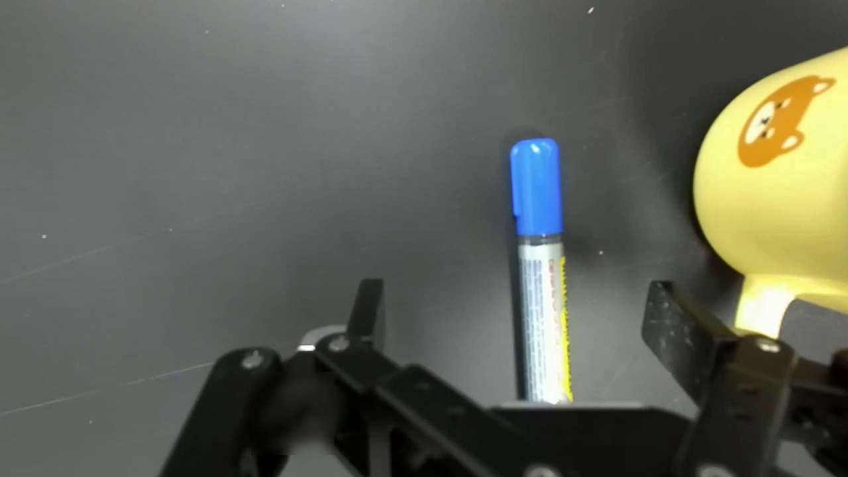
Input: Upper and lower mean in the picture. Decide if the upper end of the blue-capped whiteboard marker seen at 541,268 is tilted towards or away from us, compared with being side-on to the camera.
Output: towards
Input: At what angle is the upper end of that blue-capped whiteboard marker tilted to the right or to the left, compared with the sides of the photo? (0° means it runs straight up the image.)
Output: left by 3 deg
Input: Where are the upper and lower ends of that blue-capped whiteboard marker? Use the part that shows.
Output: 534,139 and 550,402
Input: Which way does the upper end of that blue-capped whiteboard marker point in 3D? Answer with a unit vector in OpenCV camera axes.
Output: x=-0.08, y=-0.99, z=-0.10
